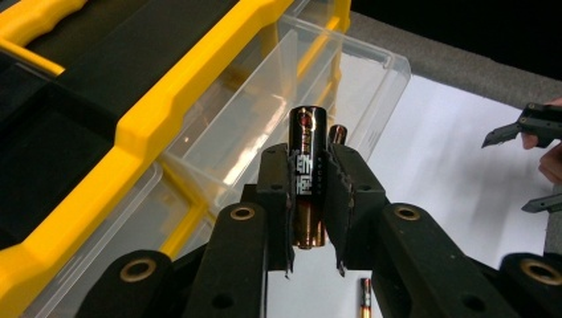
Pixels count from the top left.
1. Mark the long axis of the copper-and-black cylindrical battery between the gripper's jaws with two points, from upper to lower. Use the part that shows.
(307,106) and (311,248)
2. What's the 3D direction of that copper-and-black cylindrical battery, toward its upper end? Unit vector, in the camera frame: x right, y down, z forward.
[-0.02, -1.00, 0.07]
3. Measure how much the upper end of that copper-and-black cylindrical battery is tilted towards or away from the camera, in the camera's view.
0 degrees.
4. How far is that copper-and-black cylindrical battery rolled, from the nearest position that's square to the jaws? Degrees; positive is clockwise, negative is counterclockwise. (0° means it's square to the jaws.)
-1
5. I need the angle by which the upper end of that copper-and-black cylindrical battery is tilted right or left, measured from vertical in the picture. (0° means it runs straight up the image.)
Left by 1 degree.
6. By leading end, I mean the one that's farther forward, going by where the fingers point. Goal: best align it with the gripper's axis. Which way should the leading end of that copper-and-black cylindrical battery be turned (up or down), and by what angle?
Turn it down by 68 degrees.
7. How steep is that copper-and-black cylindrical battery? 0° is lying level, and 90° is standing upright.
25 degrees.
